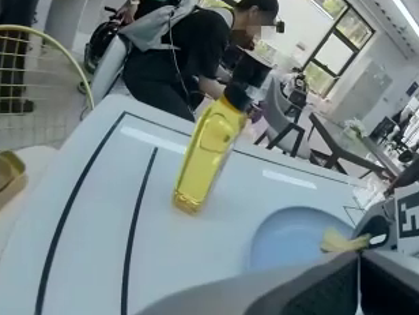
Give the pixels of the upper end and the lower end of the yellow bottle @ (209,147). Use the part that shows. (240,88) and (182,210)
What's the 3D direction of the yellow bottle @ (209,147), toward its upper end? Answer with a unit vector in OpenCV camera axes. (0.36, -0.77, -0.53)
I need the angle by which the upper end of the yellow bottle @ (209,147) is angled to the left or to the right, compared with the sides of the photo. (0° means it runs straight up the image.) Right by 25 degrees.
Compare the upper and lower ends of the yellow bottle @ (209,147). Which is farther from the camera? Lower.
